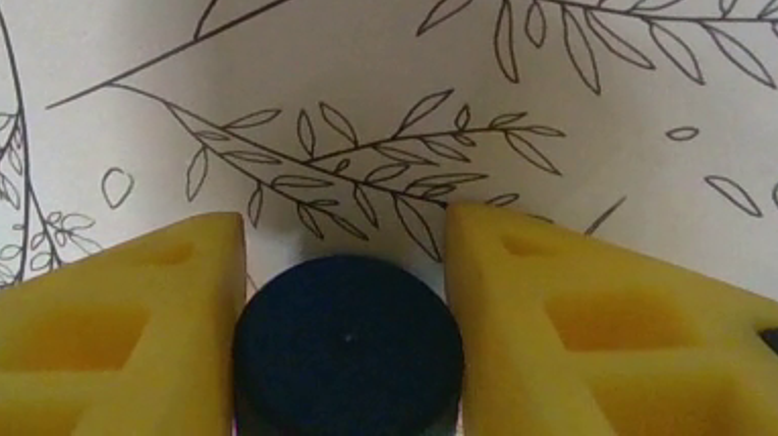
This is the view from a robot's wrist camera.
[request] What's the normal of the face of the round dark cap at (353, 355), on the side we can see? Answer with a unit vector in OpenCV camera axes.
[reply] [0.04, -0.56, -0.83]
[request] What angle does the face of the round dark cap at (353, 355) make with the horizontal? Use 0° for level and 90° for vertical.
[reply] 77°.
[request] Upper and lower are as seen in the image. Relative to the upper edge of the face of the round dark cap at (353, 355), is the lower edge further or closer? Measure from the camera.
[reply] Closer.
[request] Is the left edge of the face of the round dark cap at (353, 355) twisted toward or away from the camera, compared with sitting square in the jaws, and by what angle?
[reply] Toward the camera by 1°.
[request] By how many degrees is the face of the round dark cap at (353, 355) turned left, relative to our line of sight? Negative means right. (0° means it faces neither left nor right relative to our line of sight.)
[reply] -1
